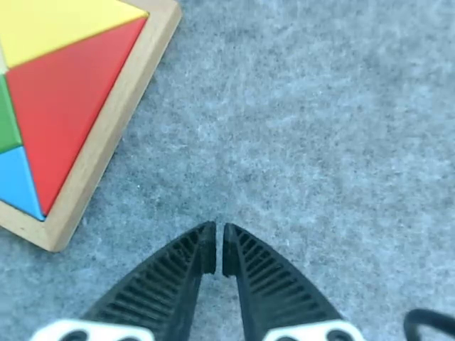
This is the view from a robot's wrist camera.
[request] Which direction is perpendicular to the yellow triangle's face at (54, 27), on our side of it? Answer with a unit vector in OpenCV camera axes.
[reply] (-0.09, -0.14, -0.99)
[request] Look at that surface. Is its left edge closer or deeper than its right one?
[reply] deeper
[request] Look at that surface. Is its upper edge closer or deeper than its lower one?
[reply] deeper
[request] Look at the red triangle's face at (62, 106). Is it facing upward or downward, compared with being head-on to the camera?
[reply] upward
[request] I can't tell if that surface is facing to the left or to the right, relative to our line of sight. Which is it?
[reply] to the left
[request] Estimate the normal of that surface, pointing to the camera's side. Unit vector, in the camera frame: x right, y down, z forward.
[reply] (-0.07, -0.13, -0.99)
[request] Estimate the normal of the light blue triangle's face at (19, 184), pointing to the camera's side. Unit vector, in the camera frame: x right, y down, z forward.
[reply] (-0.10, -0.12, -0.99)
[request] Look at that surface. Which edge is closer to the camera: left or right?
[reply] the right edge
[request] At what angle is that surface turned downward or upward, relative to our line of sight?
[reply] upward by 6 degrees
